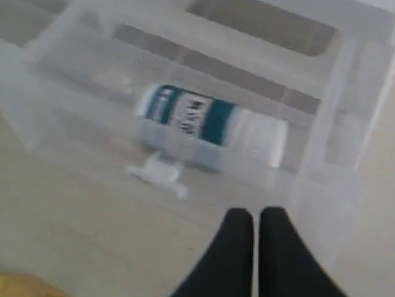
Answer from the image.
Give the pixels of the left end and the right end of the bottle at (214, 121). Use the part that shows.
(139, 95) and (286, 147)
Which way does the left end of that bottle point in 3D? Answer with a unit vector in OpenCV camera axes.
[-0.90, -0.34, 0.28]
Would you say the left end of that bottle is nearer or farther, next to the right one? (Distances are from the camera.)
farther
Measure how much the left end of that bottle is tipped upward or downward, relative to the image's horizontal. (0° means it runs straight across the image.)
19 degrees up
